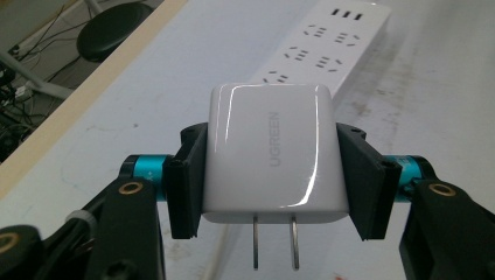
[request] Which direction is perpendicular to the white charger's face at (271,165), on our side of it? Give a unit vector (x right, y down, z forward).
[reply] [-0.07, -0.39, -0.92]
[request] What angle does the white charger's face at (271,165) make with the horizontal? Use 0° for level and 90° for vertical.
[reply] 12 degrees
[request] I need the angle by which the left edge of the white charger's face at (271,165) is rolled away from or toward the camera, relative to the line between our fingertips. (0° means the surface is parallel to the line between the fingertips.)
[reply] away from the camera by 4 degrees
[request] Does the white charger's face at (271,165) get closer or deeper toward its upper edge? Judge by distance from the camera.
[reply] deeper
